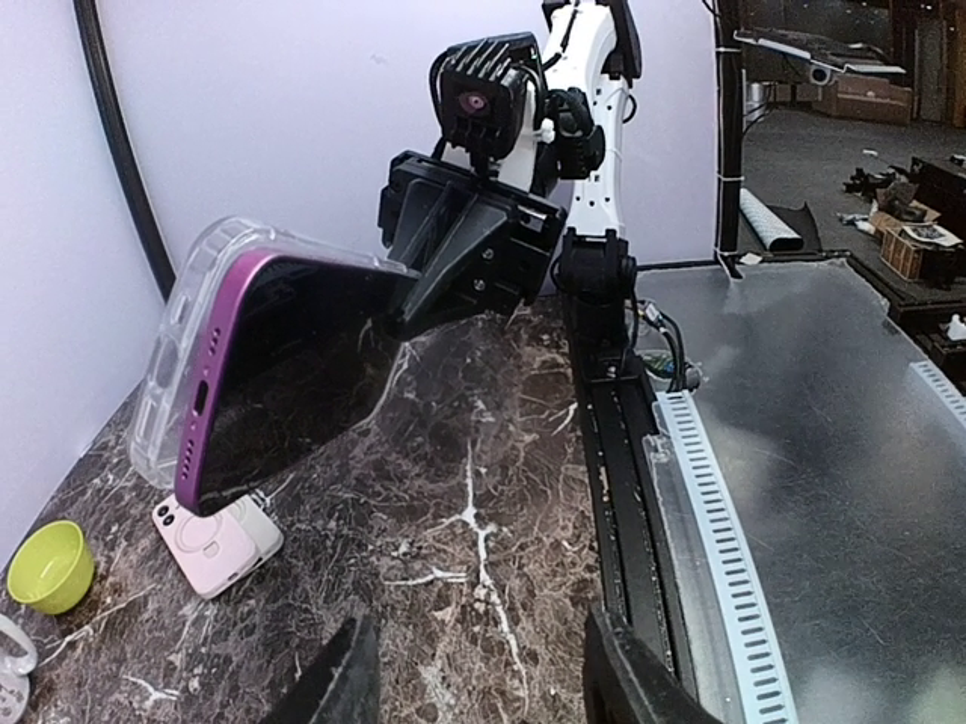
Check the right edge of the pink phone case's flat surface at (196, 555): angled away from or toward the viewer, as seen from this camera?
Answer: Toward the viewer
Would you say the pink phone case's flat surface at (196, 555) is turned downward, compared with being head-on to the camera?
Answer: No
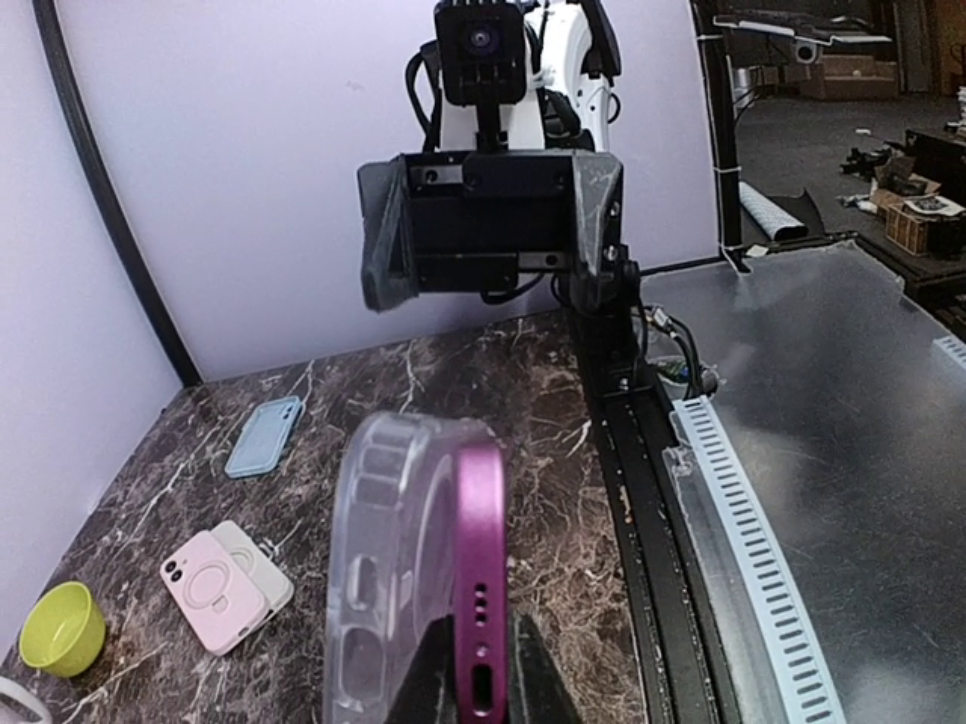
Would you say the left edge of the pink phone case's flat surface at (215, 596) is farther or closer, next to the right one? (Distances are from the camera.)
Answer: Farther
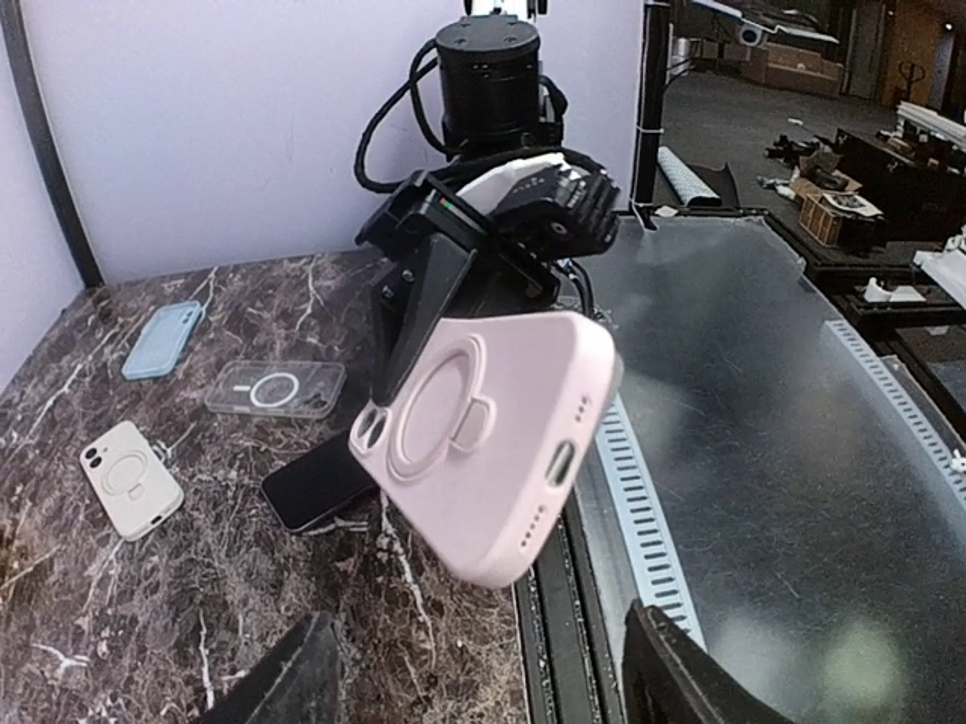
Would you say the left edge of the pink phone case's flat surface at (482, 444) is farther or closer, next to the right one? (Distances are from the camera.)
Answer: Farther
